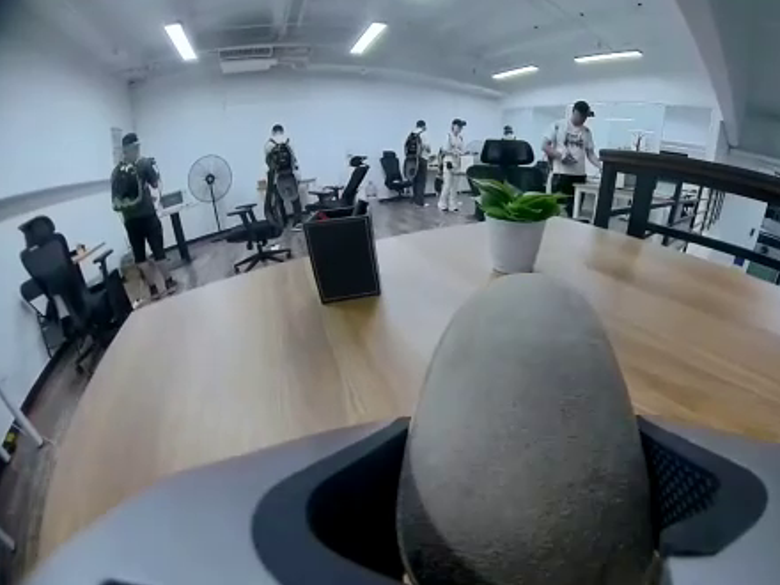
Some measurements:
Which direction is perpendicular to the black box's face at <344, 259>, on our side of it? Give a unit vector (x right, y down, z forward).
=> x=0.13, y=0.43, z=-0.89
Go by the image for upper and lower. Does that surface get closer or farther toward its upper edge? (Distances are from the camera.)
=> Closer.
